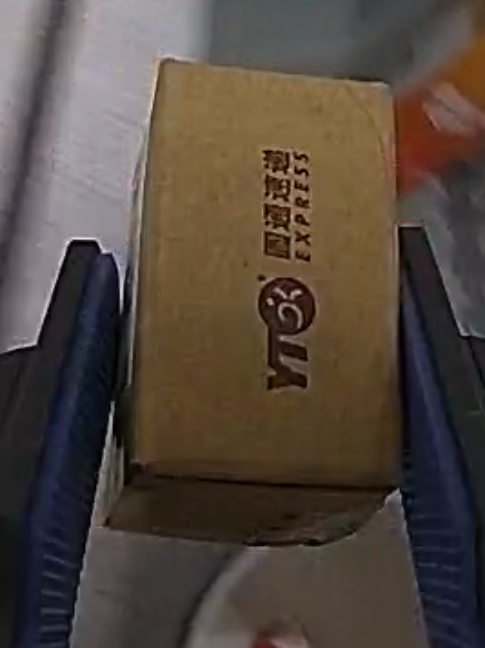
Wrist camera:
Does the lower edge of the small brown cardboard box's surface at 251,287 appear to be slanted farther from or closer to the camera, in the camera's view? closer
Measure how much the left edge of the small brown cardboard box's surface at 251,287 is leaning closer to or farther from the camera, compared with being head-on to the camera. closer by 6 degrees
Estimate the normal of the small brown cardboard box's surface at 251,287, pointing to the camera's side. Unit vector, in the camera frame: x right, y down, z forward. (0.09, -0.30, -0.95)
